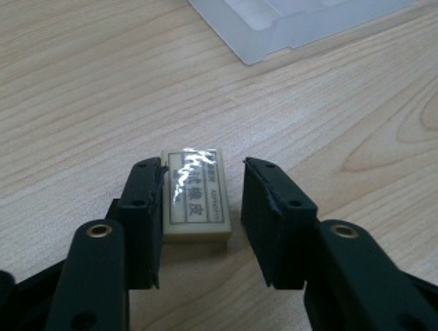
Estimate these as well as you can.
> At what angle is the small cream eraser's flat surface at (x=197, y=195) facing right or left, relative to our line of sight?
0°
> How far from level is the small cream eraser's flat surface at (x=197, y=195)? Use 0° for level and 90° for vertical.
4°
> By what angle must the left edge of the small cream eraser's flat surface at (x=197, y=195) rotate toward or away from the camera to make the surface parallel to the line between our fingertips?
turn it 4° toward the camera
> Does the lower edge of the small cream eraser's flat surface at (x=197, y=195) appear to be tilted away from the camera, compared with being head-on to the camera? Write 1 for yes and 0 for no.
0
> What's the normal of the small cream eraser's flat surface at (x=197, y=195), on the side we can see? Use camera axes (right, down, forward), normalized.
x=0.06, y=-0.52, z=-0.85
